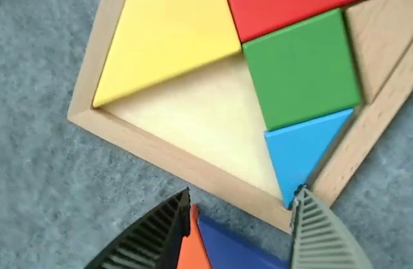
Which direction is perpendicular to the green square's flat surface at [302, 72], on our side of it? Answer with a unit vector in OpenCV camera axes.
x=-0.20, y=0.21, z=-0.96
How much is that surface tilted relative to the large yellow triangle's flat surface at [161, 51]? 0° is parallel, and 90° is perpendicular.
1 degree.
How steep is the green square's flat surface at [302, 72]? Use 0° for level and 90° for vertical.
1 degree.
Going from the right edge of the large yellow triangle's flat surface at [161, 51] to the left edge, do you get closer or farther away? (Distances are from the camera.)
Farther away.
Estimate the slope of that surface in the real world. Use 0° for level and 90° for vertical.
2 degrees.
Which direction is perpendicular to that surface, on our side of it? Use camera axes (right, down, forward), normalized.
x=-0.22, y=0.20, z=-0.95
